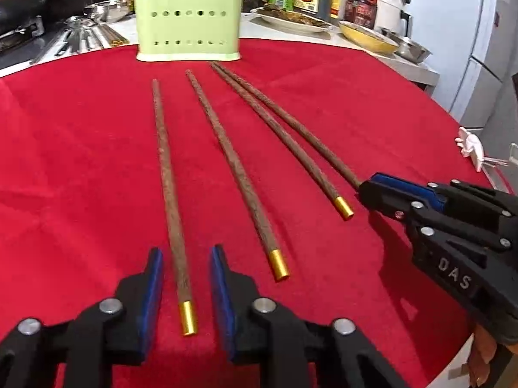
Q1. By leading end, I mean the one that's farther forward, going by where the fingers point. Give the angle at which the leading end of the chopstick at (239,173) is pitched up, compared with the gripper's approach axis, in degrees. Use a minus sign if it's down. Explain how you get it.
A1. Ends: upper (187,69); lower (283,279)
Axis, lower to upper (right, down, forward): [-0.35, -0.73, 0.58]
Fingers: [-0.28, -0.27, 0.92]
Result: 32

